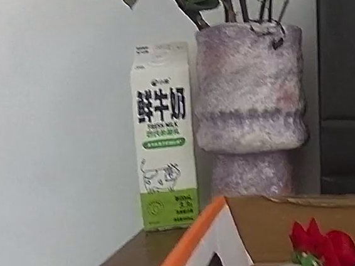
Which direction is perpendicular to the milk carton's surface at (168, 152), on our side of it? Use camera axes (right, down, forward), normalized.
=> (-0.06, 0.05, -1.00)
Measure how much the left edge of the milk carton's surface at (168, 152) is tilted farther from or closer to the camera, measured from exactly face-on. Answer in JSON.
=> {"direction": "farther", "degrees": 5}
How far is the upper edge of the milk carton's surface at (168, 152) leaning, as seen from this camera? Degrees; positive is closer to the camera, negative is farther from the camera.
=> 5
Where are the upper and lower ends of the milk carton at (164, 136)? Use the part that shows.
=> (159, 44) and (172, 228)
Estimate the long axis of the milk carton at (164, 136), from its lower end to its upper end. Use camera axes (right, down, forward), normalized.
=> (-0.08, -1.00, -0.04)
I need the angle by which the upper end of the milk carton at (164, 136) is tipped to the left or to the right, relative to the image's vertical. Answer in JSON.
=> {"direction": "left", "degrees": 4}
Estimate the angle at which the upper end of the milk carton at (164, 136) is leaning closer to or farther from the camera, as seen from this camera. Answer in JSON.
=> {"direction": "closer", "degrees": 3}
